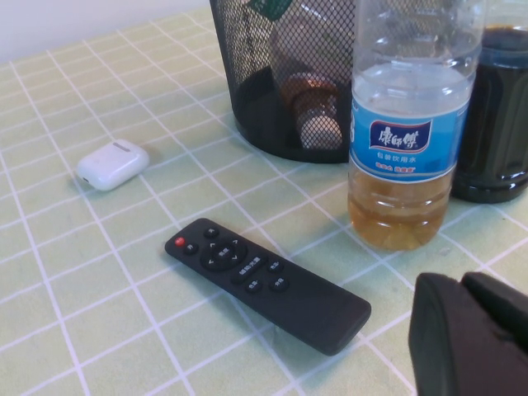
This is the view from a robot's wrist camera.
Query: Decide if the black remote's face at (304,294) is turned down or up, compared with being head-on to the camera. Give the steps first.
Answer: Normal (right, down, forward): (-0.17, -0.75, -0.64)
Result: up
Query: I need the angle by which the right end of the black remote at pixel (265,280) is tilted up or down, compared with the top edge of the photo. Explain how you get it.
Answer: Ends: right (357,338); left (177,224)
Result: 32 degrees down
